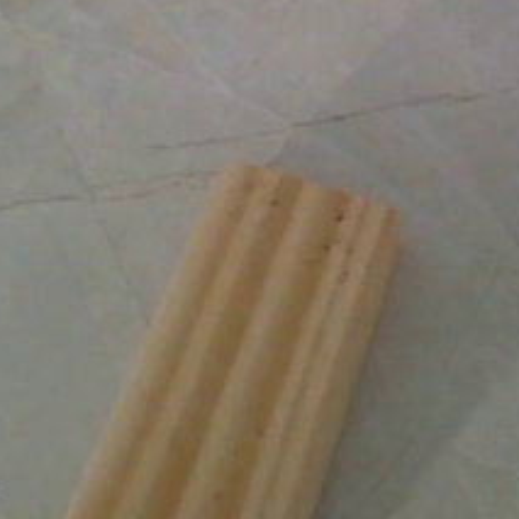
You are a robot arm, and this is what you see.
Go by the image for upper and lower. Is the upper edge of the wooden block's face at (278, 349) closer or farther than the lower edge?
farther
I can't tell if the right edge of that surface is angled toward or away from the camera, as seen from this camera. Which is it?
toward the camera
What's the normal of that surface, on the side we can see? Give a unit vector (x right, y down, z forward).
[-0.21, -0.34, -0.92]
